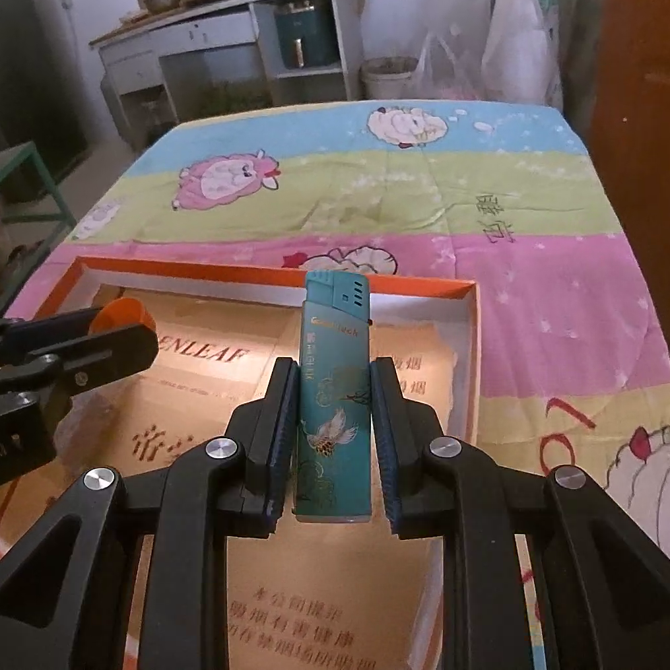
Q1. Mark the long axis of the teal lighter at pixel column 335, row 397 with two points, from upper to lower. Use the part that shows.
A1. column 335, row 271 and column 335, row 521

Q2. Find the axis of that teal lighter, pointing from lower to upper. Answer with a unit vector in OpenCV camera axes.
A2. x=0.00, y=-0.91, z=0.41

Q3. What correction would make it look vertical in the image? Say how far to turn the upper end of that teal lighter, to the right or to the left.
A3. 0 degrees

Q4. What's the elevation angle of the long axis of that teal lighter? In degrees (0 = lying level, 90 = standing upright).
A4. 12 degrees

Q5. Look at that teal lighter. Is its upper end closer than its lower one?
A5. no

